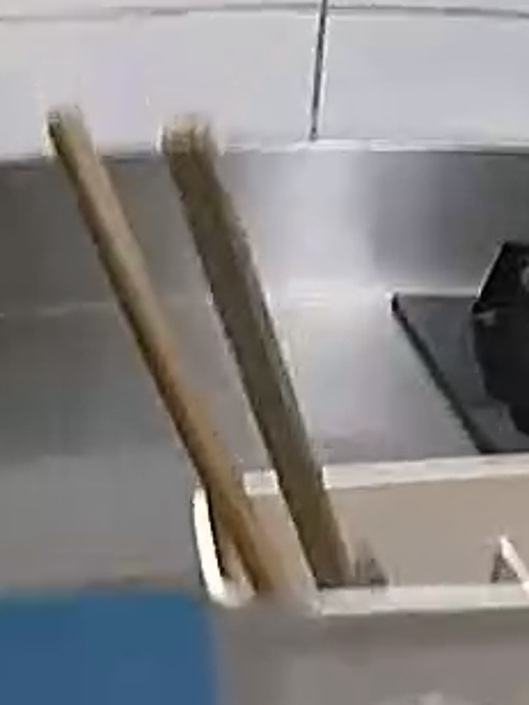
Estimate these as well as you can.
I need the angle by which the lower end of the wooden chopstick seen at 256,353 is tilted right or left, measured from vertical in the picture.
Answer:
18 degrees right
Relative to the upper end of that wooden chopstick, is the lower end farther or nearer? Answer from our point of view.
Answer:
farther
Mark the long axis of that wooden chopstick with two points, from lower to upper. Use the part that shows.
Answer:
337,589 and 182,118
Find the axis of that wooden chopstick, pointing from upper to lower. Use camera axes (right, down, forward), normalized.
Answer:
(0.26, 0.76, 0.59)
